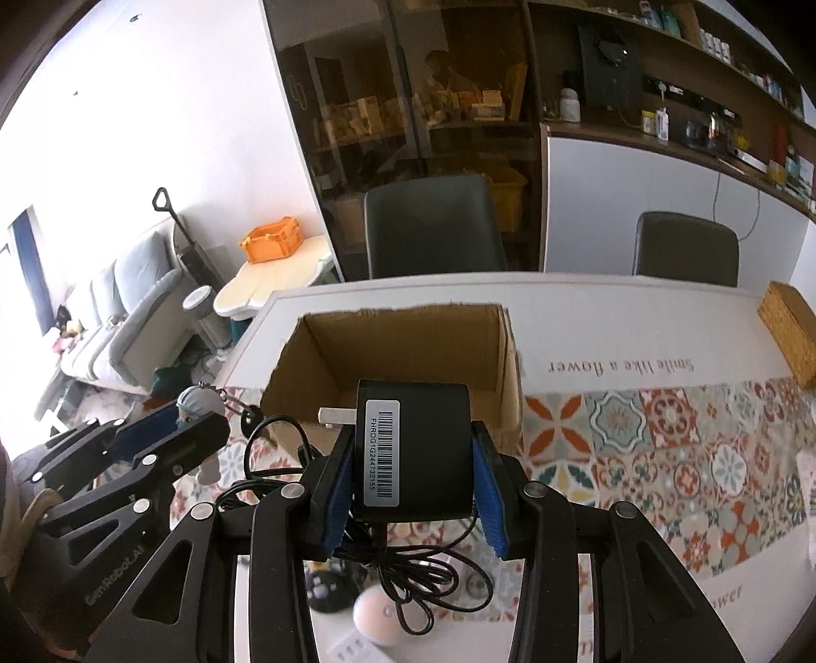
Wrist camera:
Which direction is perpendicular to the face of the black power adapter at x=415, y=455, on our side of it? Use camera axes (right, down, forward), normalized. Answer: (0.05, -0.43, -0.90)
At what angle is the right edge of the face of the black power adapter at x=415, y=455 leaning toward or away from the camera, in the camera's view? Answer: 4° away from the camera.
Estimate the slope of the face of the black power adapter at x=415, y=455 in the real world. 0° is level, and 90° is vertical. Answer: 26°.
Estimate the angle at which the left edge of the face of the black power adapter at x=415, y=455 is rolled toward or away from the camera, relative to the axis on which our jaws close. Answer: 4° toward the camera.
